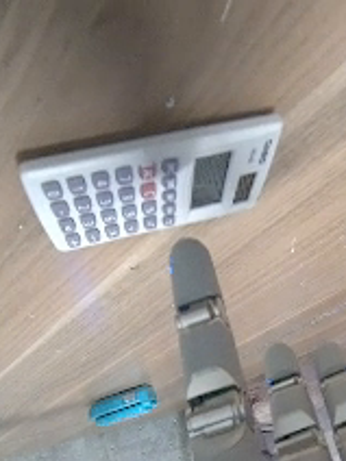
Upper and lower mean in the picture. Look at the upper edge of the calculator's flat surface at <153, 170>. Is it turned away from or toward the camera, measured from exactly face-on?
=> Toward the camera.
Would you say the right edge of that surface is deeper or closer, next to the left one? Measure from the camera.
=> Deeper.
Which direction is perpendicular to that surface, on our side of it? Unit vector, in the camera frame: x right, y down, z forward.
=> x=0.26, y=0.87, z=-0.41
